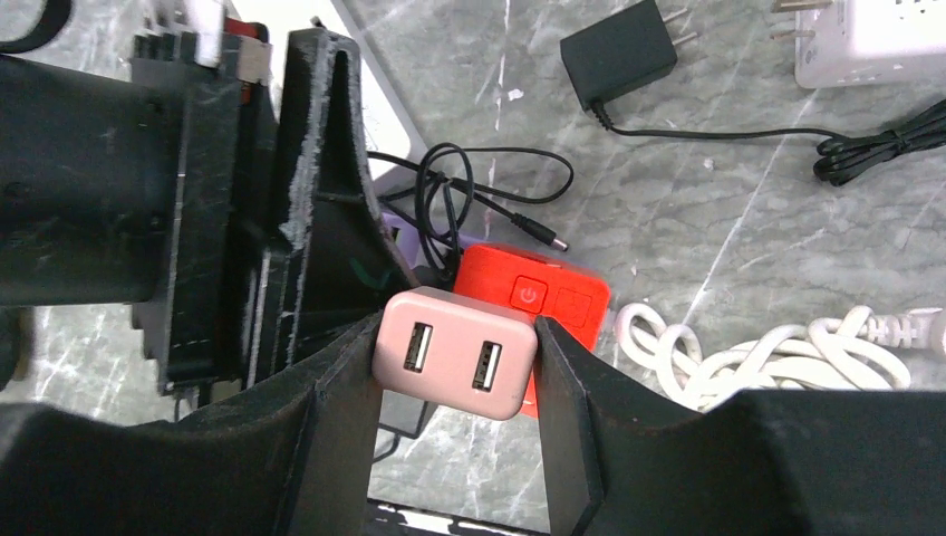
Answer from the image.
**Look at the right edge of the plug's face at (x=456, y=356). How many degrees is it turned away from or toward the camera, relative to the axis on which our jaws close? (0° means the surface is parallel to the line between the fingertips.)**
2° toward the camera

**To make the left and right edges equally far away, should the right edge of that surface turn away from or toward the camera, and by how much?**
turn it 6° away from the camera

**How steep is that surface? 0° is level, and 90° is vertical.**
10°

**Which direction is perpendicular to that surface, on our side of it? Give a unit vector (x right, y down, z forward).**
[-0.07, -0.02, -1.00]

